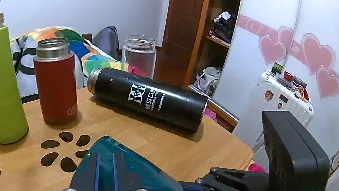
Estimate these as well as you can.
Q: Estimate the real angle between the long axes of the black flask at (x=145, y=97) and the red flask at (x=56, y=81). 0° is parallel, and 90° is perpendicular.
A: 89°
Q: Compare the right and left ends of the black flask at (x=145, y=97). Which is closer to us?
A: Right
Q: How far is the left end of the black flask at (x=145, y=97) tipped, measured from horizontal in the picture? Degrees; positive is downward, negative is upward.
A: -18
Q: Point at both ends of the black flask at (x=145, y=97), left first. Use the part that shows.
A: (x=88, y=80) and (x=202, y=116)
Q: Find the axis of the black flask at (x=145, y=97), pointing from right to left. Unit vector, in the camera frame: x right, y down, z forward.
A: [-0.95, -0.29, 0.13]
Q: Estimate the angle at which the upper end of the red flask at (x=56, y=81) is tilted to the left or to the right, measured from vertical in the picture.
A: 4° left
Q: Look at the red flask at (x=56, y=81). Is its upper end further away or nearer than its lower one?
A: Nearer
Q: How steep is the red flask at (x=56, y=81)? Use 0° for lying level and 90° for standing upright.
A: 87°
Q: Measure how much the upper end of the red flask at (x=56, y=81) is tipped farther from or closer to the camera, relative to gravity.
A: 3° farther
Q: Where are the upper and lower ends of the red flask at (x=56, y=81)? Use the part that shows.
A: (x=54, y=37) and (x=60, y=124)
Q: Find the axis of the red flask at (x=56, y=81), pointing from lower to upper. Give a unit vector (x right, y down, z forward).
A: [0.20, -0.90, -0.40]
